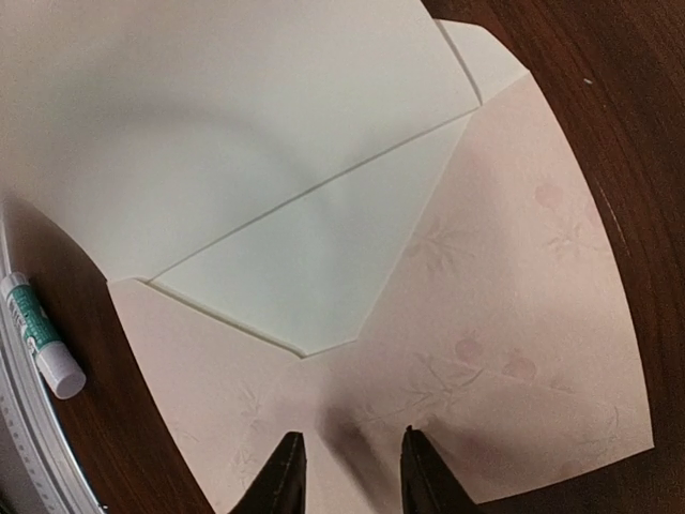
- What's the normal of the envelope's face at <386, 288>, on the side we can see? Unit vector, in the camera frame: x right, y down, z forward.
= (-0.32, 0.04, -0.95)
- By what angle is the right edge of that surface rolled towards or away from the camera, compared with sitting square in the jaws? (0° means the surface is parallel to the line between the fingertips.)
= towards by 17°
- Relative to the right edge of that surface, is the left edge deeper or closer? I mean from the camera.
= deeper
